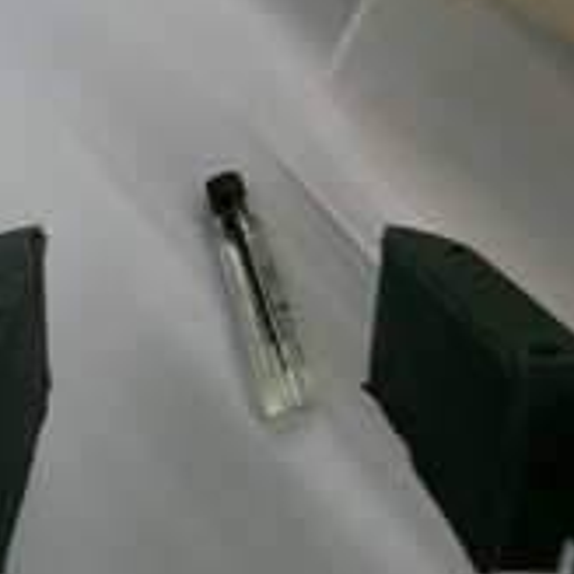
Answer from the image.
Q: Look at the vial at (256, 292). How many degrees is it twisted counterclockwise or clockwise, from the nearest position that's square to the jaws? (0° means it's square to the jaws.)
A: 17 deg CCW
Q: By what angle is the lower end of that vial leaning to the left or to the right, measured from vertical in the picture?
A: 17 deg right
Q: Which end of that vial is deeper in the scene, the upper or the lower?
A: upper
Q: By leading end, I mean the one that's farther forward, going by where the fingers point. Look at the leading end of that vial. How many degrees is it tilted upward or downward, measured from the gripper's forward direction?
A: 49 deg up
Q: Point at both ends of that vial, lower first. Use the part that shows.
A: (293, 414) and (219, 173)
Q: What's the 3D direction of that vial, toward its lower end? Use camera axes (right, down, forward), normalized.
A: x=0.29, y=0.92, z=-0.28
